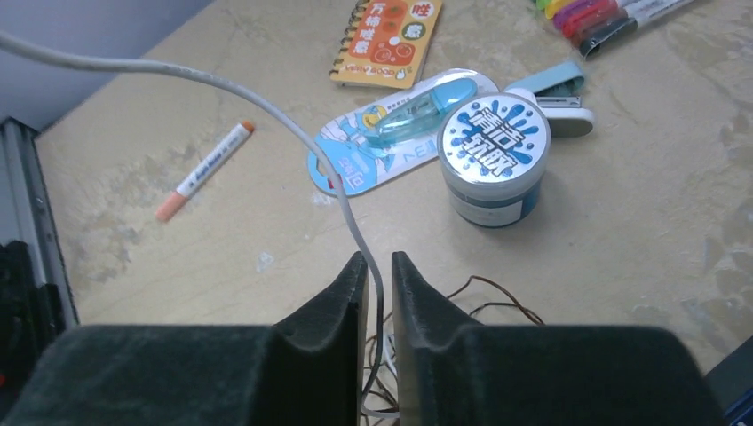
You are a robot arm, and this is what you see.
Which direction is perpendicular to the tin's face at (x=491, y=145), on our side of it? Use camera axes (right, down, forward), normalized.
(-0.29, -0.36, -0.89)
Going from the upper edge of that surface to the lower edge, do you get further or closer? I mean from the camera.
Closer
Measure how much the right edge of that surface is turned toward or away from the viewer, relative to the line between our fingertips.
16° toward the viewer
